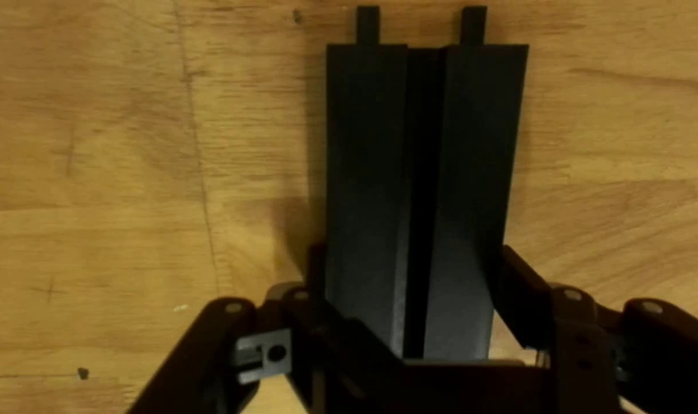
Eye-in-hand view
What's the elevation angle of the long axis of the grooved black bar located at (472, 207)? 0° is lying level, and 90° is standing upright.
3 degrees
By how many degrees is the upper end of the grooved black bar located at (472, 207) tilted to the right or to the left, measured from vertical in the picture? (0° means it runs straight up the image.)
7 degrees right
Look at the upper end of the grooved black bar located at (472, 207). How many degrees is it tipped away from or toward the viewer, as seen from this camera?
15 degrees toward
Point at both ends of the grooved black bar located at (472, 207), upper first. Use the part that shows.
(491, 45) and (454, 364)
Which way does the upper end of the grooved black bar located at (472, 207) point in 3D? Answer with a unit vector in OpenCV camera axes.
(0.04, -0.97, -0.25)
